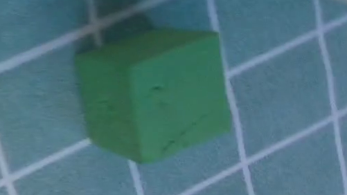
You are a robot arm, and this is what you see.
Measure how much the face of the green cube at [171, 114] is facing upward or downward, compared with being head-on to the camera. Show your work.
Normal (right, down, forward): [0.57, 0.04, -0.82]
Result: 4° downward
